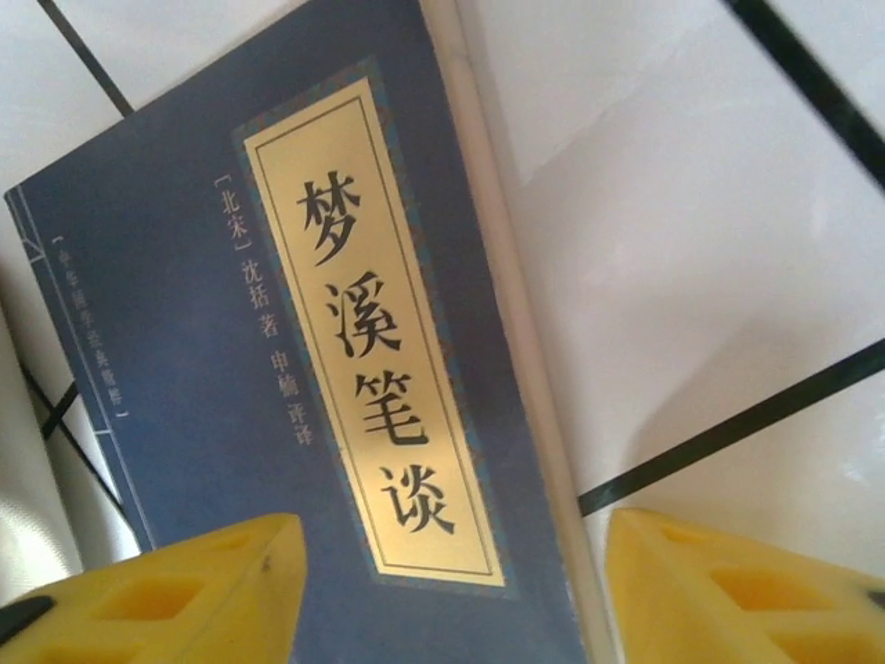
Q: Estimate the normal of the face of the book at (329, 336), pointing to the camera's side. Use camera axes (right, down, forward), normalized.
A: [-0.42, 0.23, -0.87]
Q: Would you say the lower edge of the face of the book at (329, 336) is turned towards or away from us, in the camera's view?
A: away from us
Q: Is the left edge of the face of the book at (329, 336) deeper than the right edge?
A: yes
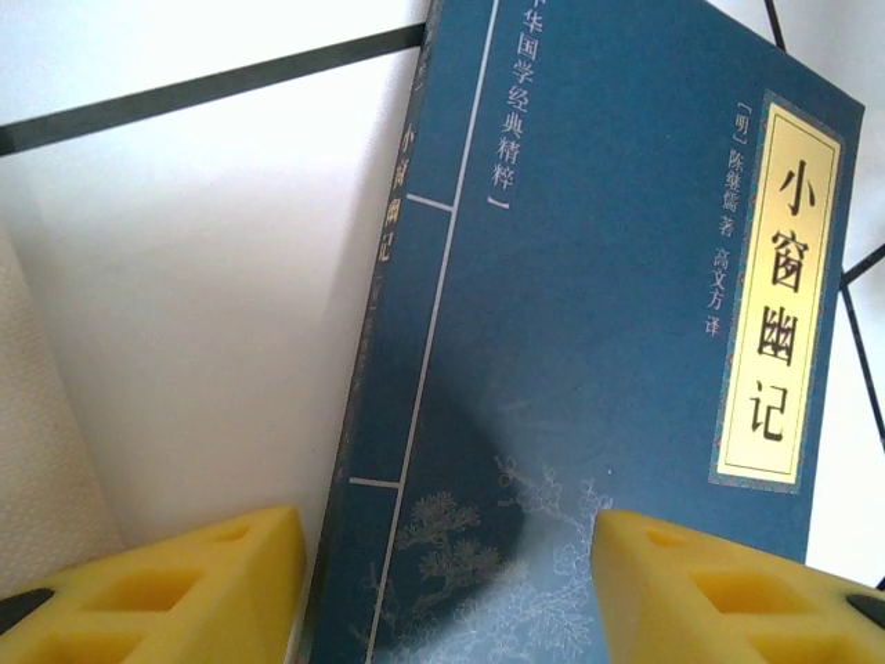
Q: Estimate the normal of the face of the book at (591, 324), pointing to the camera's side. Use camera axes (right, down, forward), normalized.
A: [0.42, -0.01, -0.91]
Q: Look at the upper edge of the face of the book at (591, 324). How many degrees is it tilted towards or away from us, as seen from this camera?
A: 1° away from us
